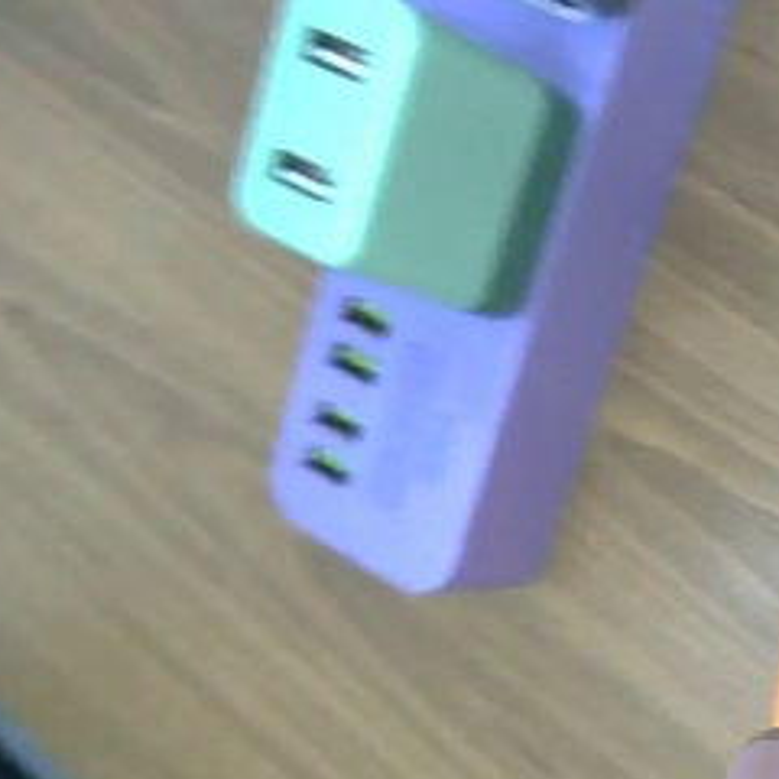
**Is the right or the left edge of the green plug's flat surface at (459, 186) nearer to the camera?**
left

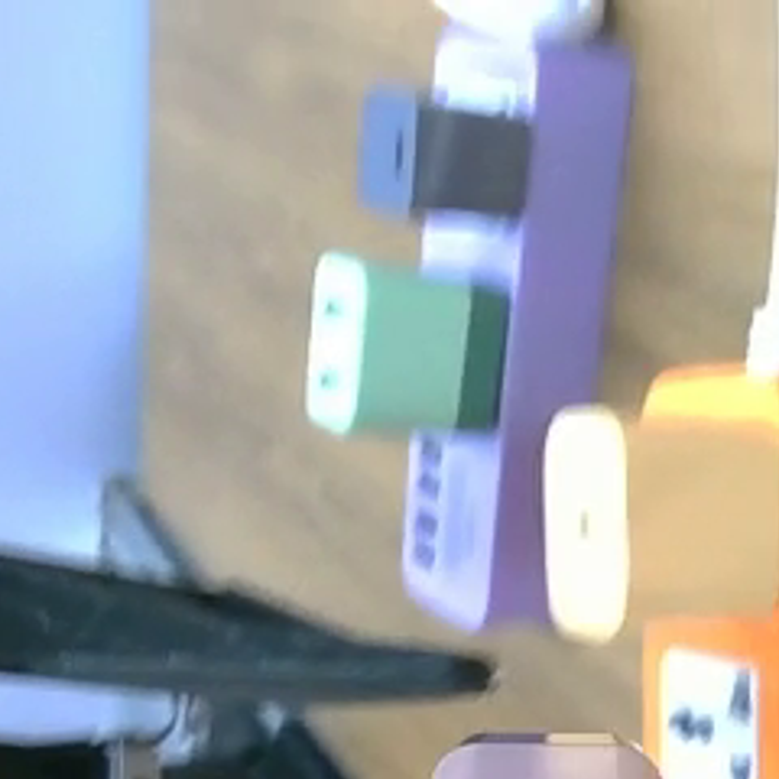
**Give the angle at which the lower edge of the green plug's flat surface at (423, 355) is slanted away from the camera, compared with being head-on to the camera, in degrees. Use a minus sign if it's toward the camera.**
11

